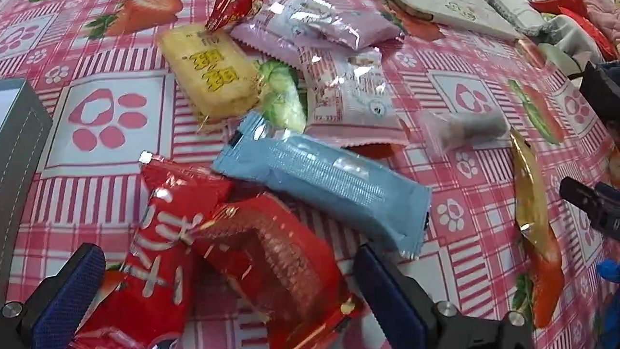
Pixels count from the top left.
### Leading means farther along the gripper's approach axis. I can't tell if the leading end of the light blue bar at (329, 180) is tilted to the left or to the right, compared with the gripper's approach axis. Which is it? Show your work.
Ends: left (224, 135); right (432, 227)
Axis, right to left (right, down, forward): [-0.92, -0.40, -0.03]
Fingers: [-0.27, -0.30, 0.91]
Result: left

